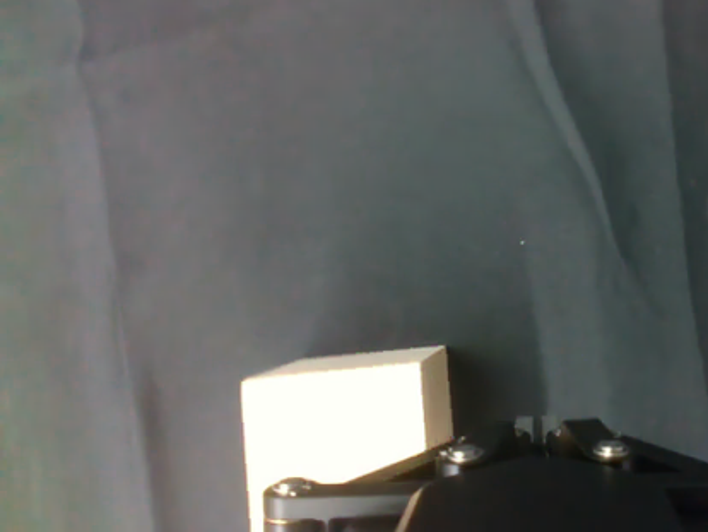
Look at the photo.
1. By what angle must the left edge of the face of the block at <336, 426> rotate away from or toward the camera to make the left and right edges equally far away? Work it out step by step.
Normal (right, down, forward): (-0.25, -0.03, -0.97)
Result: Turn it 16° toward the camera
